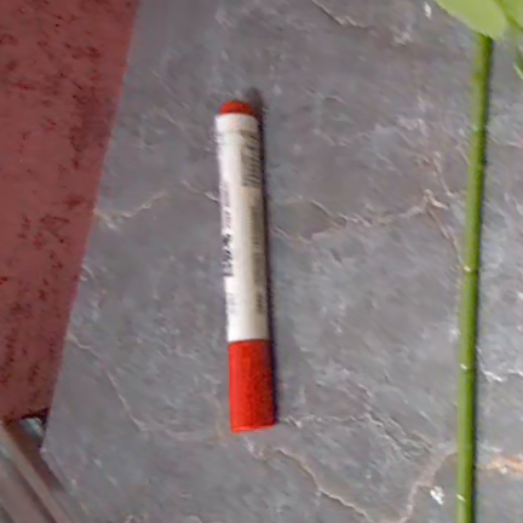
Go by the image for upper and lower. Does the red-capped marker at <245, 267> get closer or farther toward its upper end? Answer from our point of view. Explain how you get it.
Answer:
Ends: upper <237, 102>; lower <253, 431>
Axis, lower to upper (right, down, forward): x=-0.05, y=-0.98, z=0.20
Result: Farther
